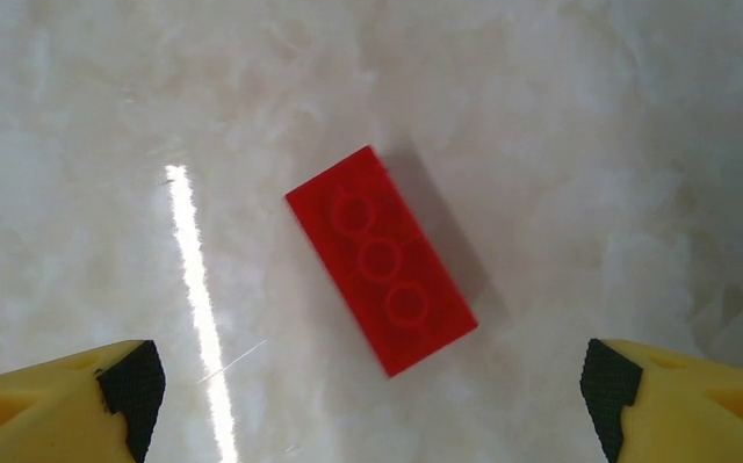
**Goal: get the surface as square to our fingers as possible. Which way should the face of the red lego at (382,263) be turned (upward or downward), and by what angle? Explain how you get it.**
Normal (right, down, forward): (-0.10, 0.01, -1.00)
Fingers: (0.00, -0.51, 0.86)
Result: turn it 30° downward

